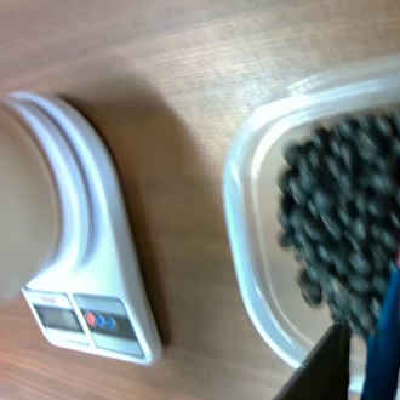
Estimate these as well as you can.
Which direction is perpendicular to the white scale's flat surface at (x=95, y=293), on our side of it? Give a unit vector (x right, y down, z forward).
[-0.71, 0.30, -0.63]
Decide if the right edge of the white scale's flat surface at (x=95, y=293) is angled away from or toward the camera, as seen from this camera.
toward
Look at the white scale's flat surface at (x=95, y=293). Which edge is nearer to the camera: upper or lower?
upper
